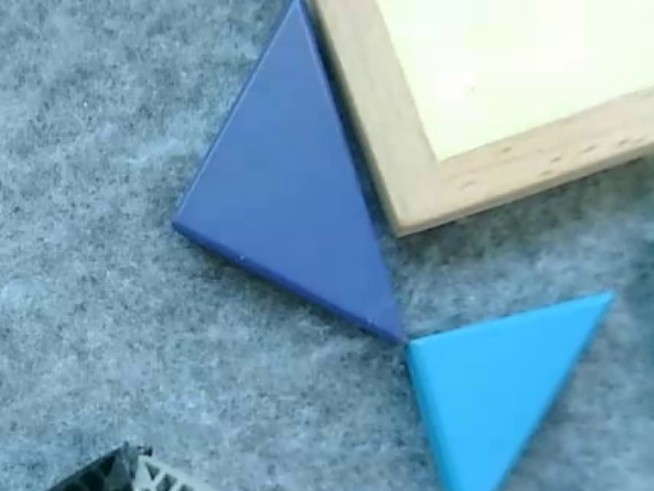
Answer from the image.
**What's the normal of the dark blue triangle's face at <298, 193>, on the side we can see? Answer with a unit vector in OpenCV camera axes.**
(0.06, -0.23, -0.97)

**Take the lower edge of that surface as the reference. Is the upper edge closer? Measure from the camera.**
no

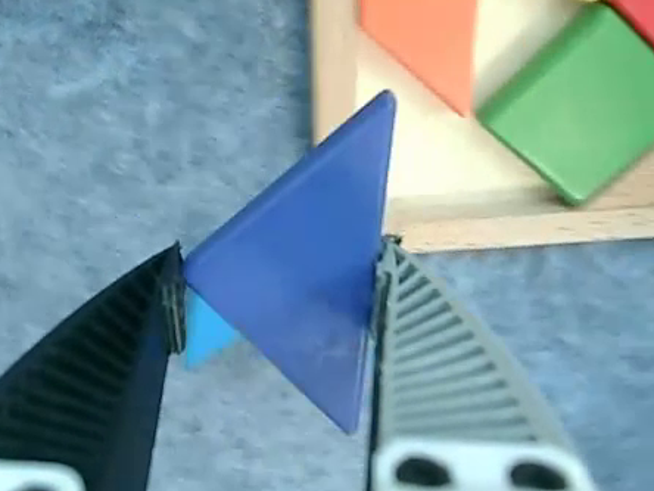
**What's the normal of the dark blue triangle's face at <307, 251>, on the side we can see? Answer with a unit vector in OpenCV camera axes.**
(0.12, 0.49, -0.87)

